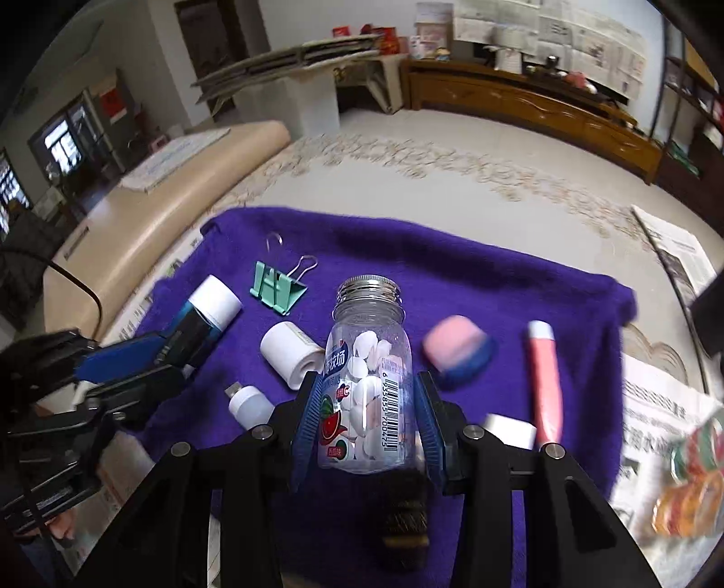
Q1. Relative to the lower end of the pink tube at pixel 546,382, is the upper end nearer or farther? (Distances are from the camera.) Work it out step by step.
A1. Ends: upper 537,319; lower 549,444
Axis, lower to upper (right, down, forward): [0.14, -0.82, 0.56]
Result: farther

